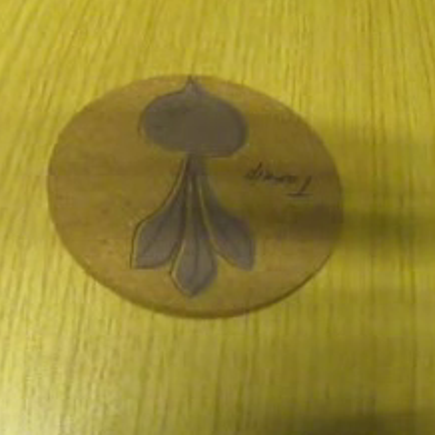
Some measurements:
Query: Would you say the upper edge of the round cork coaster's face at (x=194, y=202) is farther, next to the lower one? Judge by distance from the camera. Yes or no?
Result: yes
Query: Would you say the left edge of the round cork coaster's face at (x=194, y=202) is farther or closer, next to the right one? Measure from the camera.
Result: closer
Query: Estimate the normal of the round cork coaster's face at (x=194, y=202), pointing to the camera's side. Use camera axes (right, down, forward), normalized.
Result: [0.19, -0.47, -0.86]
